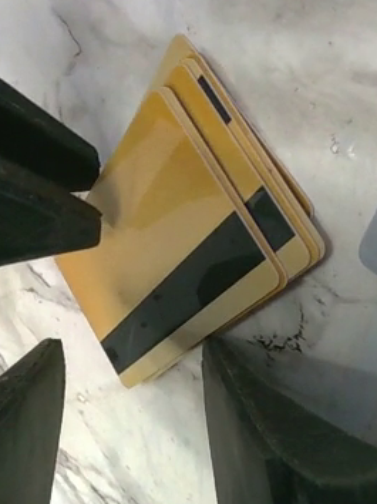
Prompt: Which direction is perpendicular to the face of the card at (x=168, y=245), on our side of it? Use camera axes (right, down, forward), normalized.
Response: [-0.72, 0.26, -0.64]

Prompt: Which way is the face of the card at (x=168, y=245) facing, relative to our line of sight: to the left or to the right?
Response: to the left

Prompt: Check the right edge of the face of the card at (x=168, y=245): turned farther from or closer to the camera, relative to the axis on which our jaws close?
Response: closer to the camera

